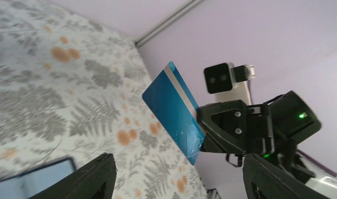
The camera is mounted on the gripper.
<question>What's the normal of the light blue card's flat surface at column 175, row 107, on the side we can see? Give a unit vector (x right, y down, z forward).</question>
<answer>(0.64, -0.12, -0.76)</answer>
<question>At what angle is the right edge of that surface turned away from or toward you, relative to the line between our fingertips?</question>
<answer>44° away</answer>
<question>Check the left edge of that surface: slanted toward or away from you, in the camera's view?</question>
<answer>toward</answer>
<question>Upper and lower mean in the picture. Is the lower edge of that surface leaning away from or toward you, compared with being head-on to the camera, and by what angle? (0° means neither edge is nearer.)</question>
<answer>7° toward</answer>
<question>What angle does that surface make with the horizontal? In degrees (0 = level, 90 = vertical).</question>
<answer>30°</answer>
